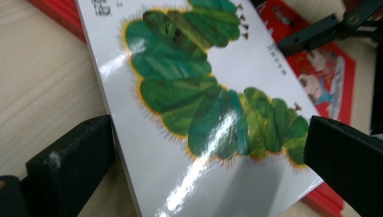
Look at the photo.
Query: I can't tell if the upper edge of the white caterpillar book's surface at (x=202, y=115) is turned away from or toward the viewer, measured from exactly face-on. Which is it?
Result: away
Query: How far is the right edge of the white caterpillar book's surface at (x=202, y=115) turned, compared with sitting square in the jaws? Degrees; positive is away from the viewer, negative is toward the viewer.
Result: 20
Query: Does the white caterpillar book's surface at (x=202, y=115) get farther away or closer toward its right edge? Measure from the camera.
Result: farther away
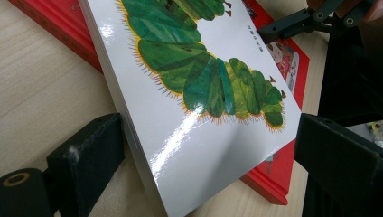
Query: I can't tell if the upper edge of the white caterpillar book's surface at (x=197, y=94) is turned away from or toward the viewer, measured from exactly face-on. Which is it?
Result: away
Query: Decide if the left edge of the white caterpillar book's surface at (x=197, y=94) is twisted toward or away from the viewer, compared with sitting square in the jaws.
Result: toward
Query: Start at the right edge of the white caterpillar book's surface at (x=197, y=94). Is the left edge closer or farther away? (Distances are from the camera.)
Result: closer
